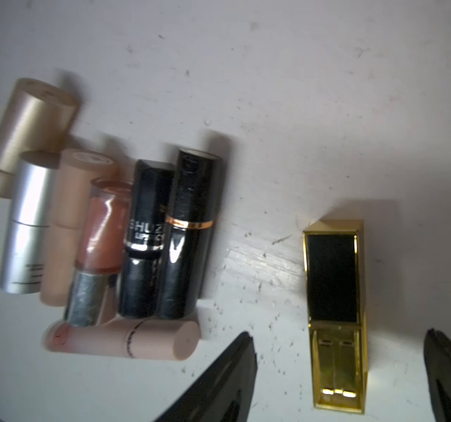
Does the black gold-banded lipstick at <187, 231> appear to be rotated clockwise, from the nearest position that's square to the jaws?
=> yes
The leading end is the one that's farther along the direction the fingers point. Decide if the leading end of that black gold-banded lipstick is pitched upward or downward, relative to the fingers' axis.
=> upward
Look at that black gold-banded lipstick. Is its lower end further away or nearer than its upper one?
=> further away
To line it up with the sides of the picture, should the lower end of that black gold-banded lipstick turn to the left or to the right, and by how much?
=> turn it 9 deg to the right
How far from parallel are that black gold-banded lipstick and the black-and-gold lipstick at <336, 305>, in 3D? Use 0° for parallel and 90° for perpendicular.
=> 20 deg
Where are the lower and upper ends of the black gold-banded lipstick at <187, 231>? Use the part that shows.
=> <174, 318> and <200, 151>
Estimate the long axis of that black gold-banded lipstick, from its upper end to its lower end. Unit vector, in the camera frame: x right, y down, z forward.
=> x=-0.17, y=0.94, z=0.29
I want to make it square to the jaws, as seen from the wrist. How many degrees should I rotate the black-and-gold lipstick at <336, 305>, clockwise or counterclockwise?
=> turn it 4 deg clockwise
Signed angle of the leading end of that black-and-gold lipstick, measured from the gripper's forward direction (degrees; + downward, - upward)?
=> -73
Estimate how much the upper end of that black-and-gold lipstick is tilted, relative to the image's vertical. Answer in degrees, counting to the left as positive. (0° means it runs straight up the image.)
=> 4
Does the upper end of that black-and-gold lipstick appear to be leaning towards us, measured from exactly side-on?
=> yes
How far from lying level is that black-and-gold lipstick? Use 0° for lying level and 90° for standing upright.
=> 2 deg
